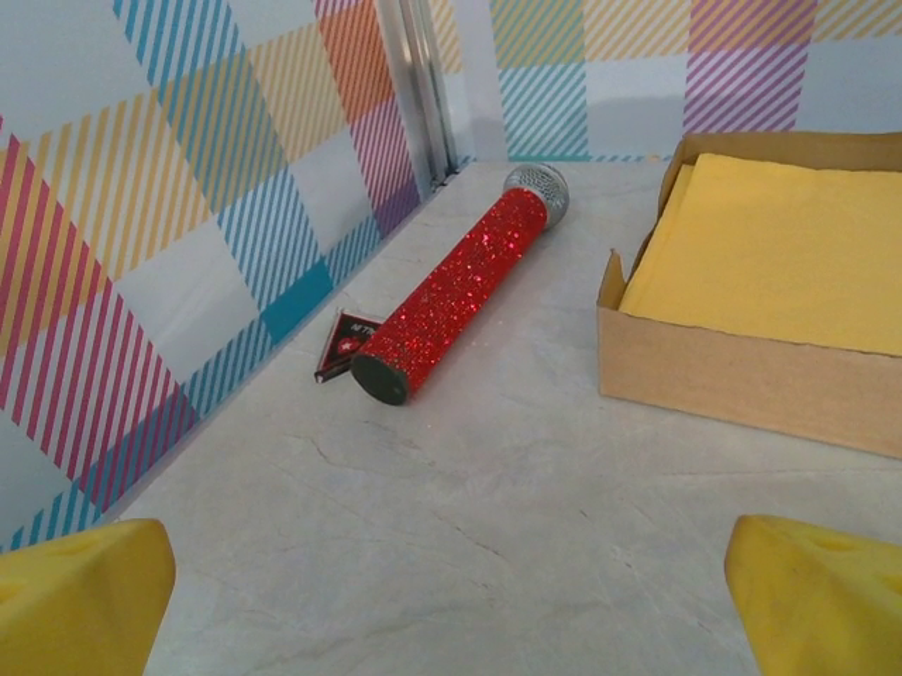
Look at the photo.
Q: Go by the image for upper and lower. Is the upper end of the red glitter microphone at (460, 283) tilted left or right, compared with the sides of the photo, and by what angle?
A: right by 39 degrees
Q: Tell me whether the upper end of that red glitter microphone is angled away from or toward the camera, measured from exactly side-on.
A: away from the camera
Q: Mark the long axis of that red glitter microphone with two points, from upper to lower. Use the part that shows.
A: (554, 168) and (369, 394)
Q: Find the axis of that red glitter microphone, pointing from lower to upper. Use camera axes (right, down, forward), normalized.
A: x=0.49, y=-0.64, z=0.59
